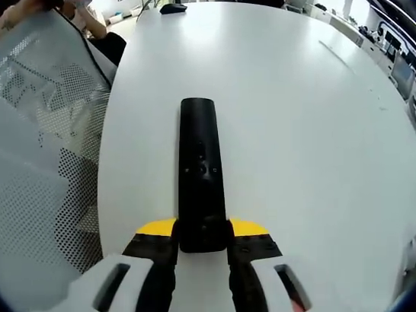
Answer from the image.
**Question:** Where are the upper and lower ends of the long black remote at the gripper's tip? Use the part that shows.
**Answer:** (197, 98) and (203, 252)

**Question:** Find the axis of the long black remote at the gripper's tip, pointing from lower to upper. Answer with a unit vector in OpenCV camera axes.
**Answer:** (-0.06, -0.92, 0.40)

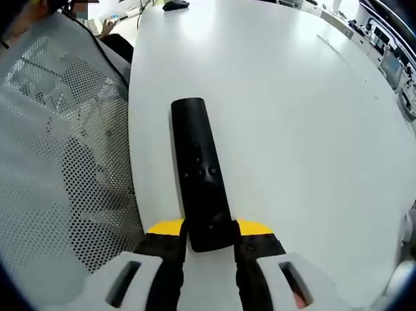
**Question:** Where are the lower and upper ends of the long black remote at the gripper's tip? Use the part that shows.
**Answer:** (211, 250) and (189, 98)

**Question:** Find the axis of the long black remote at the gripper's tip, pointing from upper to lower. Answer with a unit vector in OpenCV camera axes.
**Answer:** (0.15, 0.93, -0.33)

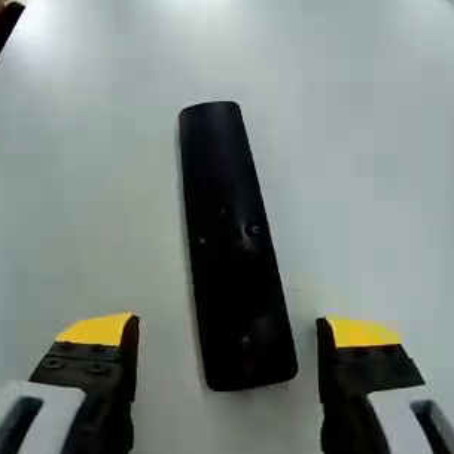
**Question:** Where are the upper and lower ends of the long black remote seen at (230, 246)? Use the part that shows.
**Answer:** (207, 103) and (254, 387)

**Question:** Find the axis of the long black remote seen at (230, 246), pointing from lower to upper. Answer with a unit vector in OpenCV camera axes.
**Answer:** (-0.15, -0.91, 0.39)

